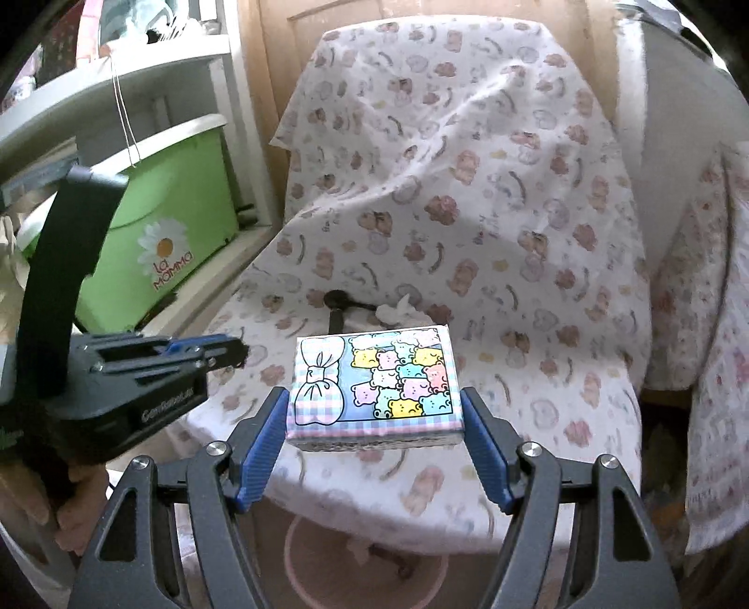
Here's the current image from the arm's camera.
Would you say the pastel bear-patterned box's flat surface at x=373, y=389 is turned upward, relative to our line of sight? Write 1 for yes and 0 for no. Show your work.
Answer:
Normal (right, down, forward): x=-0.10, y=-0.62, z=-0.78
Result: 1
